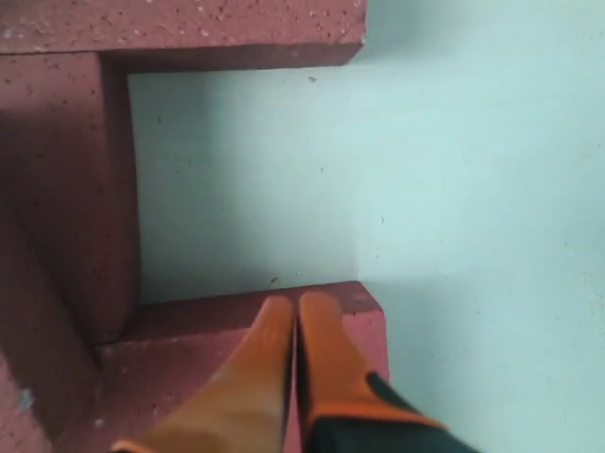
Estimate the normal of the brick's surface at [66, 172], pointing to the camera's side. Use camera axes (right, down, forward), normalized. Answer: (0.19, 0.10, -0.98)
